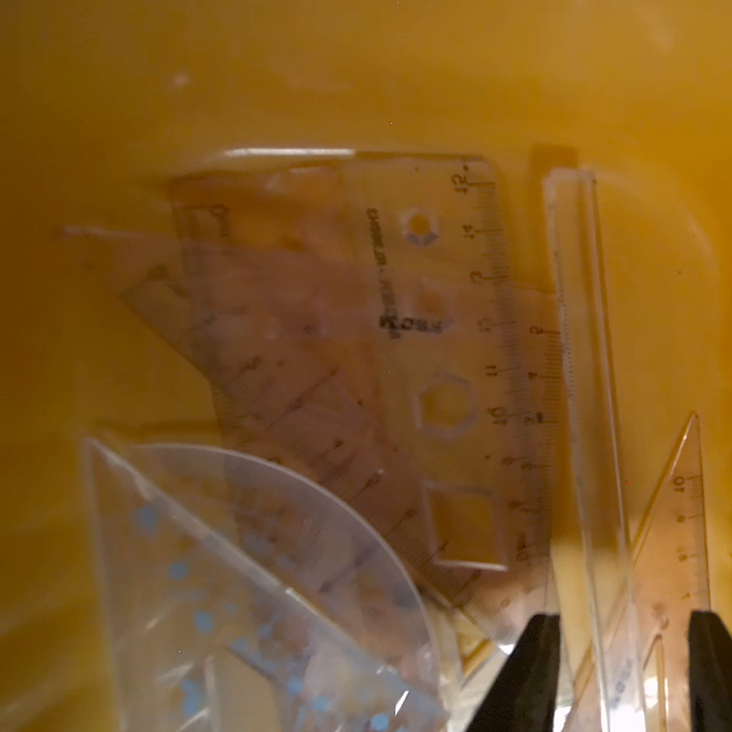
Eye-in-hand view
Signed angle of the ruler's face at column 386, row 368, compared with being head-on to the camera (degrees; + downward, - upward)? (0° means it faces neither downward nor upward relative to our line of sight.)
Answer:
3
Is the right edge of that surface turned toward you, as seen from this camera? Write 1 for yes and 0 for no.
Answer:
1
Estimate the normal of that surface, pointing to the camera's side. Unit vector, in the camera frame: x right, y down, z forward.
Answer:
(-0.27, 0.04, -0.96)
